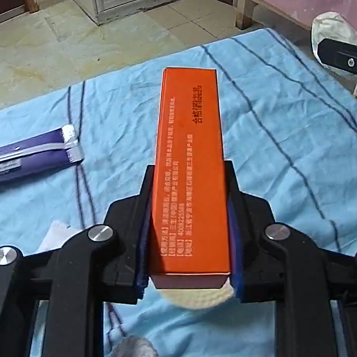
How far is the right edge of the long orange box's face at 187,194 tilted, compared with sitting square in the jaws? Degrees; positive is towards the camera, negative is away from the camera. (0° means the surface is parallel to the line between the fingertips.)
0
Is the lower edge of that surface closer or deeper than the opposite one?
closer
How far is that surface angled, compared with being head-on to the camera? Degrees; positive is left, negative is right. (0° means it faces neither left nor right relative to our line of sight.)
-1
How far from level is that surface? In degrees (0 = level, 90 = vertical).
2 degrees
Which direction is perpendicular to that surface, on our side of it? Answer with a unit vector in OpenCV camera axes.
x=0.00, y=-0.54, z=-0.84
